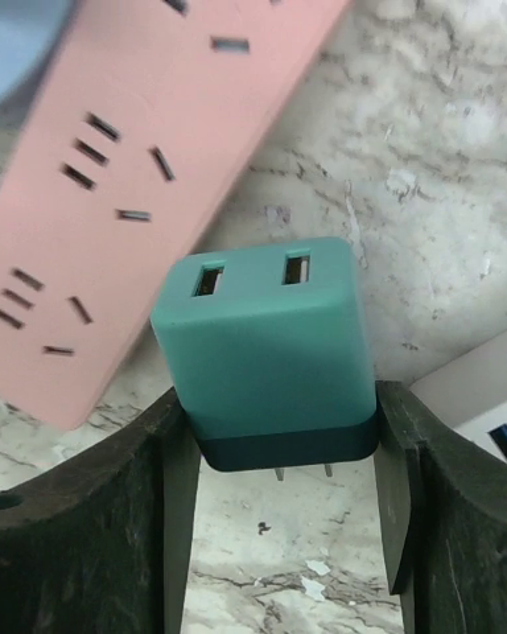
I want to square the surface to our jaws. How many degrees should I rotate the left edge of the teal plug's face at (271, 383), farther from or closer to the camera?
turn it closer to the camera by 1°
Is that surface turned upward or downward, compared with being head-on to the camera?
down
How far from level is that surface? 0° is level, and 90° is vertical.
15°
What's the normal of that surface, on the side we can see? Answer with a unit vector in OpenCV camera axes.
(-0.09, 0.60, -0.79)
